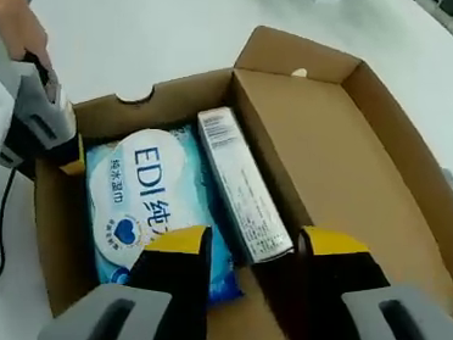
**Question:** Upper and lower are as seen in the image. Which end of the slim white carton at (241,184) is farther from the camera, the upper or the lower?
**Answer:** upper

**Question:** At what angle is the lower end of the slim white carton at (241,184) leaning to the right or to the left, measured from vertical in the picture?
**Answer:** 24° right

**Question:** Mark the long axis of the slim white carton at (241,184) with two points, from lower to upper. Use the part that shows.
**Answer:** (276,259) and (209,108)

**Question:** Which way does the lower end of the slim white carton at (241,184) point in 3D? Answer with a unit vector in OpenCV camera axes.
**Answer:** [0.35, 0.86, -0.37]

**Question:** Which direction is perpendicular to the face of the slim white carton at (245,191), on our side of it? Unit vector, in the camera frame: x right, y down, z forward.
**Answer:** [0.02, -0.41, -0.91]

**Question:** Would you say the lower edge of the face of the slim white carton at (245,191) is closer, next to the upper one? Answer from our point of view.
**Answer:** yep

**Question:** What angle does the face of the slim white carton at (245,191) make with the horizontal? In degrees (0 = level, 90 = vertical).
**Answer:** 5°

